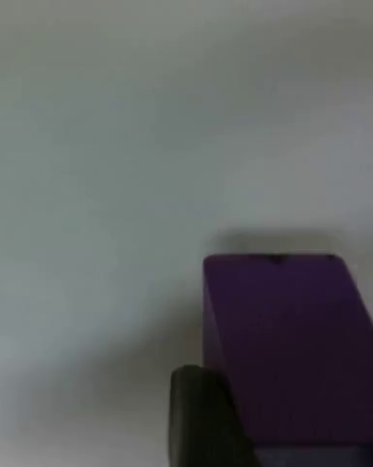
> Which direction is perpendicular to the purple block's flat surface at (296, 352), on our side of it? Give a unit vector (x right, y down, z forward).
(0.11, -0.78, -0.61)
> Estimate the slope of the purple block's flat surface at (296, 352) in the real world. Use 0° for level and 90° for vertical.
49°
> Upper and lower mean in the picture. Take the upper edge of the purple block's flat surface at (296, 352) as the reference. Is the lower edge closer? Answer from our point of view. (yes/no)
Yes
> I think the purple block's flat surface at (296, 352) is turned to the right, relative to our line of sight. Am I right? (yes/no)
Yes
